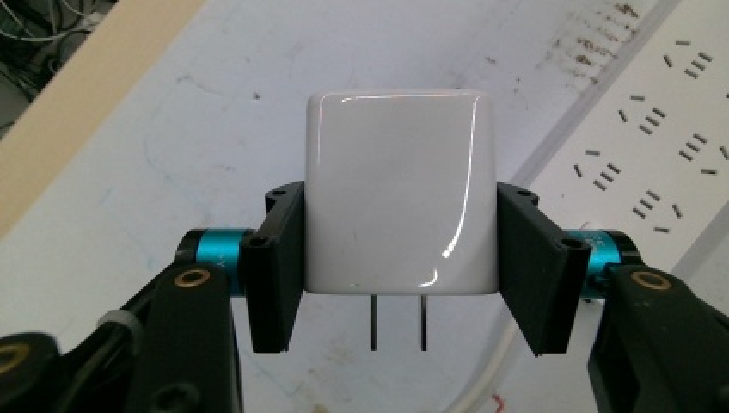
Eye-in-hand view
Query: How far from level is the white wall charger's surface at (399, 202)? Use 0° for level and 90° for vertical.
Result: 7 degrees
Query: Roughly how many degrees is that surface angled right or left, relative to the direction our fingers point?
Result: Left by 4 degrees
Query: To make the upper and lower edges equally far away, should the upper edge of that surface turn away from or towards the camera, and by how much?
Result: Turn it towards the camera by 3 degrees
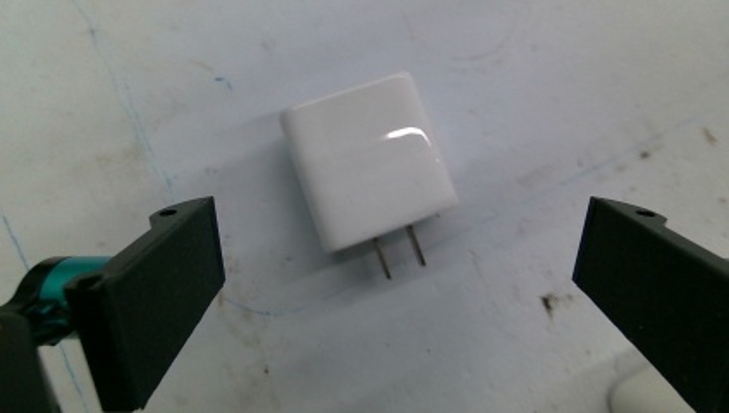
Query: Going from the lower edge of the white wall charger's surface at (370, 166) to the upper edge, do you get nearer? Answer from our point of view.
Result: No
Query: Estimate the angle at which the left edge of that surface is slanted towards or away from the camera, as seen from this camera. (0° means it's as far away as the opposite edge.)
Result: Towards the camera by 5 degrees
